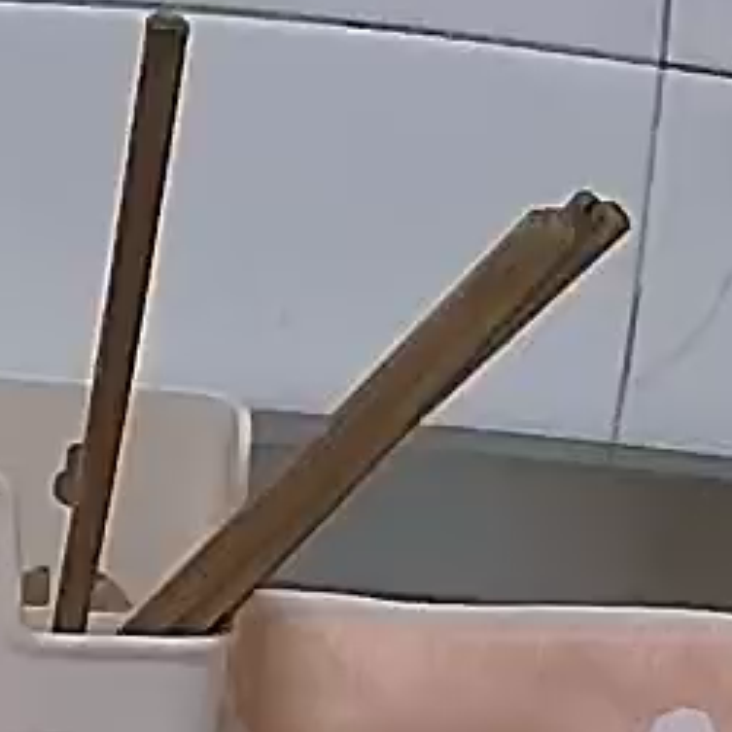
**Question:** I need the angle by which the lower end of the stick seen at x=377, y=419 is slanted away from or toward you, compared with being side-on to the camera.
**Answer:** 30 degrees away from me.

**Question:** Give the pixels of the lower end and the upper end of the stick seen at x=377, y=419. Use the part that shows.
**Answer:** x=147, y=647 and x=601, y=189

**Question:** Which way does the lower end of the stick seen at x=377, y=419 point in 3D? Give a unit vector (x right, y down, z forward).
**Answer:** (-0.61, 0.63, 0.47)

